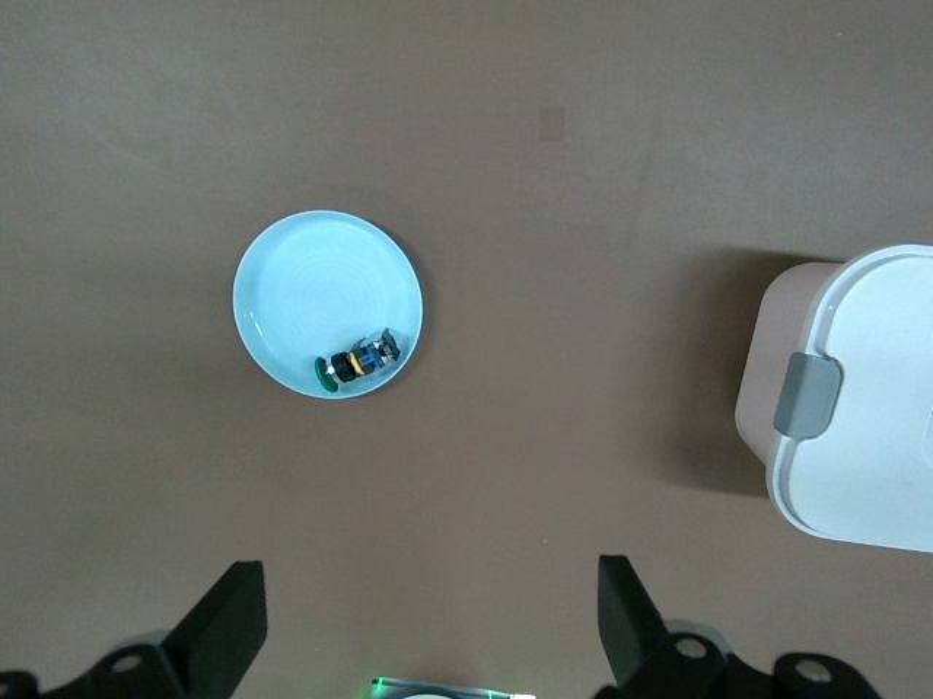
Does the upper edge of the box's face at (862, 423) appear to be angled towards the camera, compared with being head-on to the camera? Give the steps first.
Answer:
Normal (right, down, forward): x=-0.03, y=0.21, z=-0.98
Result: Yes.
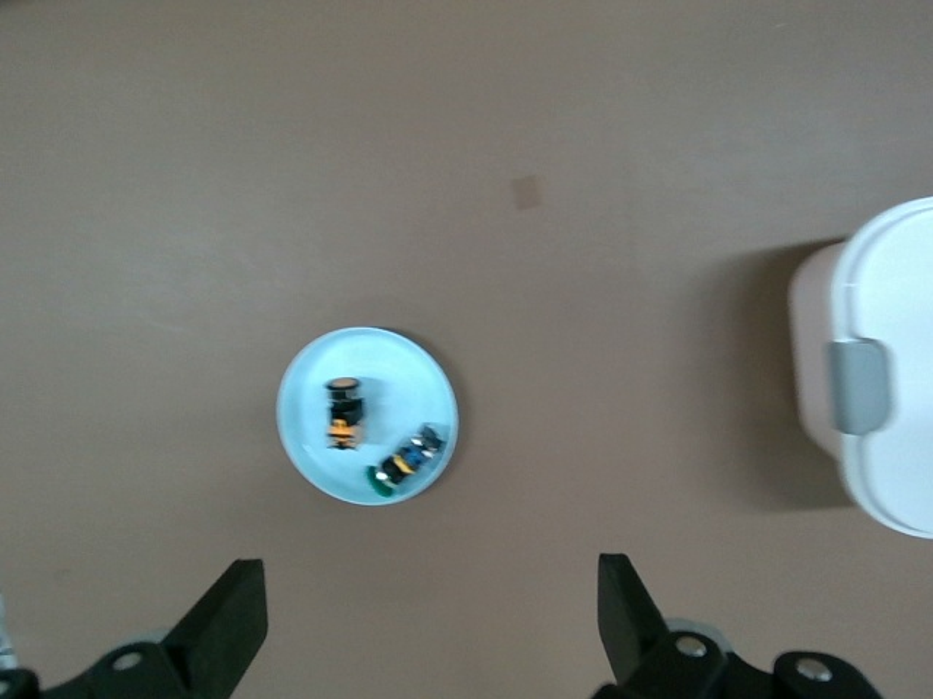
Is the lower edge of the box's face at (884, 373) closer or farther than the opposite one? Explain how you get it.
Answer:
Normal (right, down, forward): x=-0.13, y=0.09, z=-0.99
Result: Farther.
